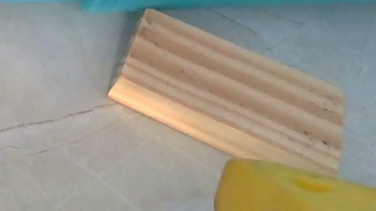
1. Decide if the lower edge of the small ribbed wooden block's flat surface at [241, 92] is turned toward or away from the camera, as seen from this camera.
toward
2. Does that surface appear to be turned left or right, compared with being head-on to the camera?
right
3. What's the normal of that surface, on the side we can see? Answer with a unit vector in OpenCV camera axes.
x=0.40, y=-0.44, z=-0.80
